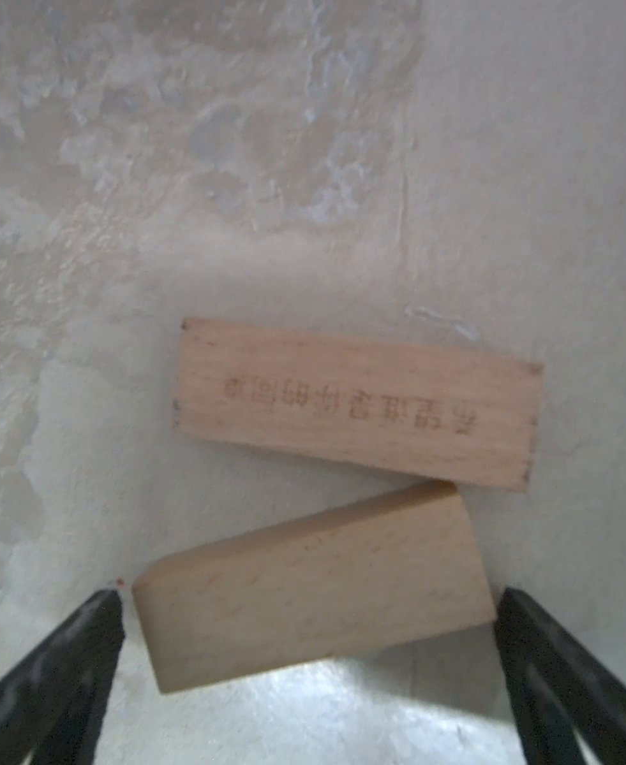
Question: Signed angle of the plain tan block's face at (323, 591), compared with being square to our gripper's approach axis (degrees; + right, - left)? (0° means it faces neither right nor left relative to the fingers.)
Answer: -11

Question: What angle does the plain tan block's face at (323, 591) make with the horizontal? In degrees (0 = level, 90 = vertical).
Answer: 1°

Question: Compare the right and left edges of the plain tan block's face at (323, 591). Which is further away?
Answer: the left edge

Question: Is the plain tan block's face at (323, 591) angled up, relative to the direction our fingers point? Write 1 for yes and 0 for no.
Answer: 1

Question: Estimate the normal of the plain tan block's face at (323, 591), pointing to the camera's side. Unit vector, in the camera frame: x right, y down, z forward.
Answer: x=-0.16, y=0.03, z=-0.99

